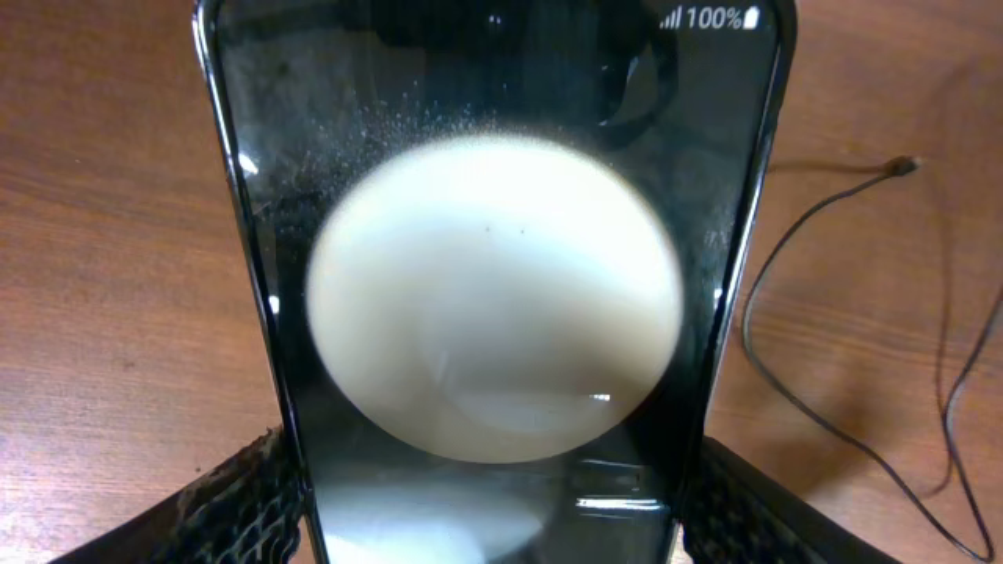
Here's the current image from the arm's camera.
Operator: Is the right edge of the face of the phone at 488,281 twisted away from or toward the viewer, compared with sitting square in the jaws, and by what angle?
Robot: 1° away from the viewer
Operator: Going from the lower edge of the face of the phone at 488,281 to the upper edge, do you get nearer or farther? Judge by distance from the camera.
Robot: Nearer
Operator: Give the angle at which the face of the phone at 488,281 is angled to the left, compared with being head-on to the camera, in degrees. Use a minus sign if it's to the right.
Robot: 1
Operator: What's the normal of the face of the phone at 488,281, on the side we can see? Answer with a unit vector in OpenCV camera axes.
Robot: x=0.01, y=0.37, z=-0.93
